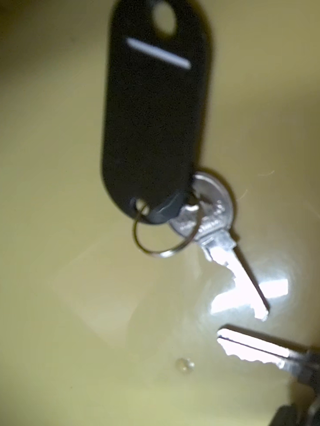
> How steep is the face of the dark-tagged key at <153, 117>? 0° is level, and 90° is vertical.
0°
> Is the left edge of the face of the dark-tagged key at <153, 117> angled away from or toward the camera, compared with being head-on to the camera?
away from the camera
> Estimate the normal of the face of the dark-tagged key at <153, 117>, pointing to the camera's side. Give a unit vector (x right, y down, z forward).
(-0.54, 0.21, -0.81)
